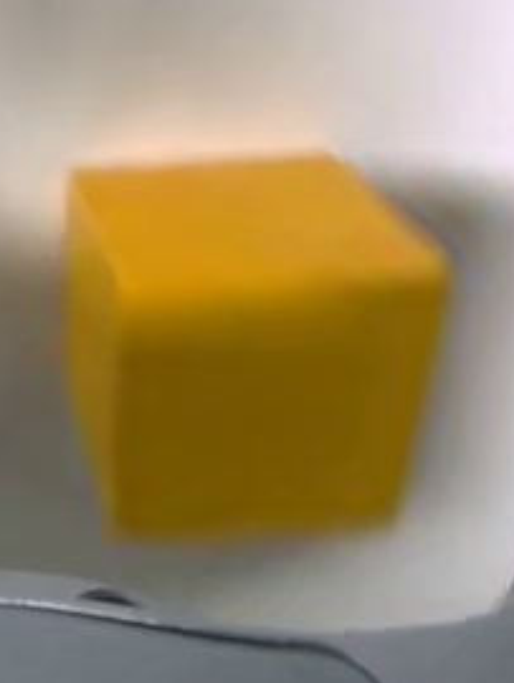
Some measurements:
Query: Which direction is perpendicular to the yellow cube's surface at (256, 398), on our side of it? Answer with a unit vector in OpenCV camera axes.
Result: [0.35, 0.47, -0.81]
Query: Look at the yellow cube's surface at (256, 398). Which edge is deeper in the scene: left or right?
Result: right
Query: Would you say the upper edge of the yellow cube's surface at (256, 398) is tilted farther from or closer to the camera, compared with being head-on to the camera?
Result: closer
